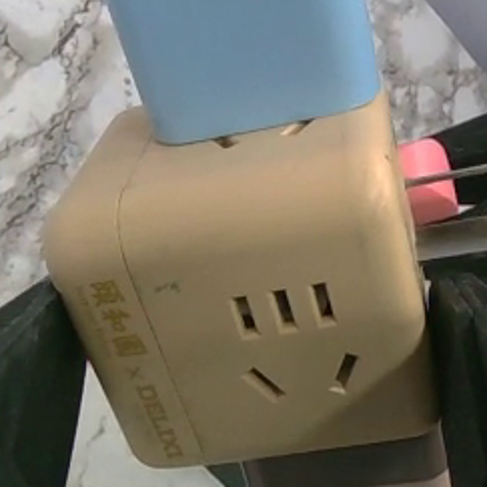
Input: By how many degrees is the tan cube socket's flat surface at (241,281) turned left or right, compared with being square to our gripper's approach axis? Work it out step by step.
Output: Normal (right, down, forward): x=-0.08, y=0.46, z=-0.88
Fingers: x=0.04, y=-0.81, z=0.59
Result: left by 1 degree
